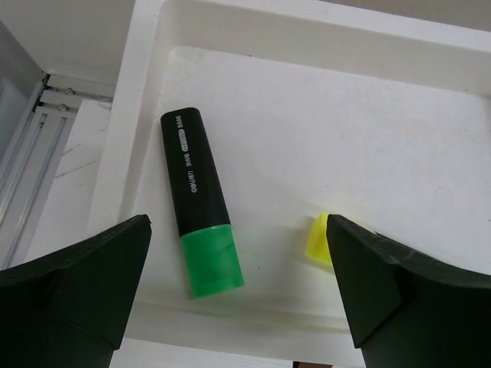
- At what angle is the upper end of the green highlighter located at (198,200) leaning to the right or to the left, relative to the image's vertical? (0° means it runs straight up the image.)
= 12 degrees left.
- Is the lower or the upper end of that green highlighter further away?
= Upper.
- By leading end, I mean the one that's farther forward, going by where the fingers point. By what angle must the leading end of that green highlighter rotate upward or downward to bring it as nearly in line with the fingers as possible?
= Turn it 22 degrees down.
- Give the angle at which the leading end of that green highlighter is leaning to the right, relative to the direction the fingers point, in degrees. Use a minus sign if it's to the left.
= -15
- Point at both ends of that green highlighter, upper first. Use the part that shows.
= (179,109) and (218,292)
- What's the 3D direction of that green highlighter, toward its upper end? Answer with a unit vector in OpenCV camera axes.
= (-0.24, -0.92, 0.30)
